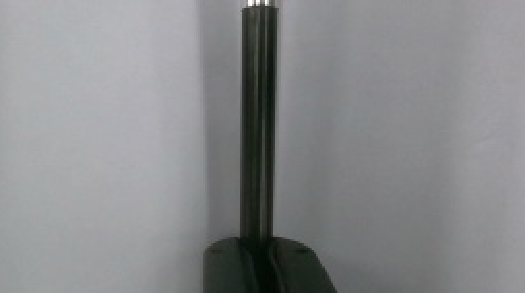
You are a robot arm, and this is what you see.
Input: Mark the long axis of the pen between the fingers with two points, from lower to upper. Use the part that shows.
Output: x=254, y=240 and x=261, y=0
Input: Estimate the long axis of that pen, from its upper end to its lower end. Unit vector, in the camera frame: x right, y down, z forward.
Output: [-0.02, 0.99, 0.11]
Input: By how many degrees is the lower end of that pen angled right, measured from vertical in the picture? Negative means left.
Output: -2
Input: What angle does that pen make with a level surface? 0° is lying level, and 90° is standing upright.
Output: 8°
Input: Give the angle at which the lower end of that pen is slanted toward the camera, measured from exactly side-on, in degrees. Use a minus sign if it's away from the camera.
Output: -4
